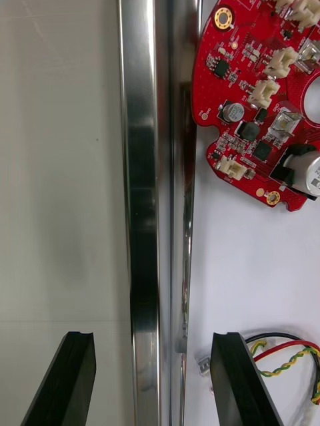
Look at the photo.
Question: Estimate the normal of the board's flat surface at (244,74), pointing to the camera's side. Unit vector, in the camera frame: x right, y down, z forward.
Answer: x=0.17, y=0.33, z=-0.93

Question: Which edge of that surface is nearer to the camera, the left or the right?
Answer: The left edge.

